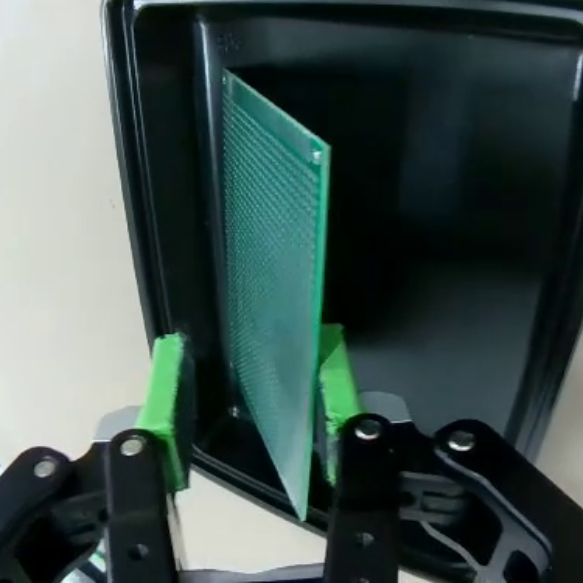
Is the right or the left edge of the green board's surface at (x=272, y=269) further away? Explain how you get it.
Normal (right, down, forward): [-0.92, 0.19, -0.34]
Result: the left edge

